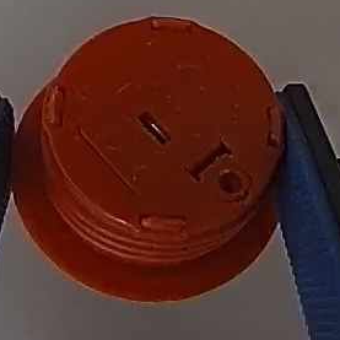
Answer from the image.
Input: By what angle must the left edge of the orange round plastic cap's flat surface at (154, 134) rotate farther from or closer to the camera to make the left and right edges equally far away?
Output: Turn it 8 deg farther from the camera
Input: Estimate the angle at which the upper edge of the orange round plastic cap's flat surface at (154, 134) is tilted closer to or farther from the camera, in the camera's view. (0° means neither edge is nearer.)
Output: 23 deg farther
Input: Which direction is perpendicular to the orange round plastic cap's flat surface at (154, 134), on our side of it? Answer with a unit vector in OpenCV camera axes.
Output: x=0.14, y=-0.34, z=-0.93
